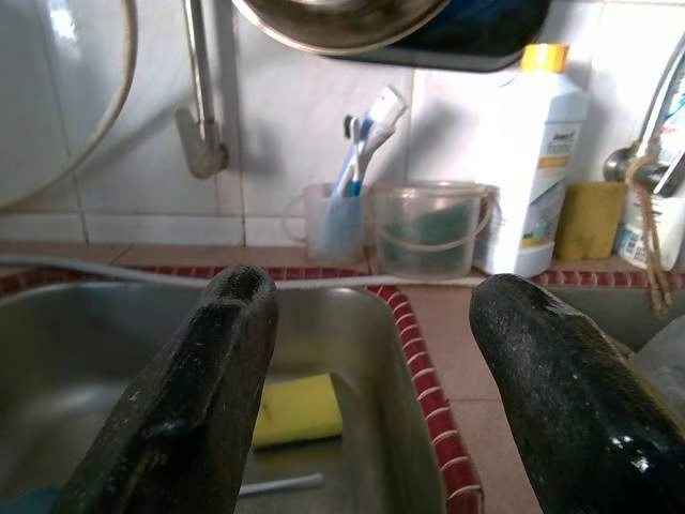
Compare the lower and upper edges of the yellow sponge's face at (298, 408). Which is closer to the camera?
the lower edge
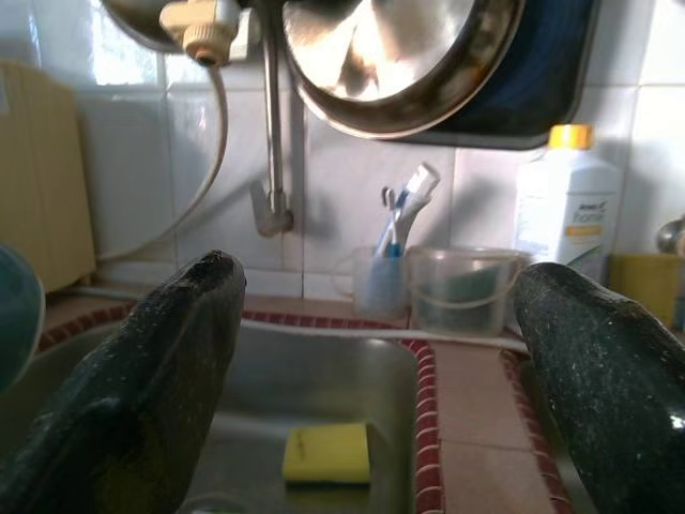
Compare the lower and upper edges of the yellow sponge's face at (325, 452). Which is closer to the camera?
the lower edge
